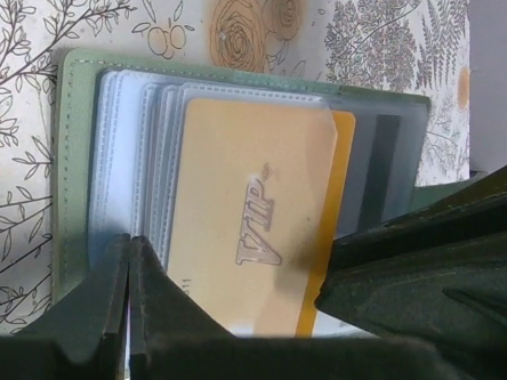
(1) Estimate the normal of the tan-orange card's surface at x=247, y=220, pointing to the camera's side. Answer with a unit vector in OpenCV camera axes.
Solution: x=0.42, y=0.21, z=-0.88
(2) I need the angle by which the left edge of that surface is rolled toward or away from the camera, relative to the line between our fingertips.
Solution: 12 degrees toward the camera
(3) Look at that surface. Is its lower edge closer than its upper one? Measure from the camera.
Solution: no
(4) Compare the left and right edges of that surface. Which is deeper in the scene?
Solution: the right edge
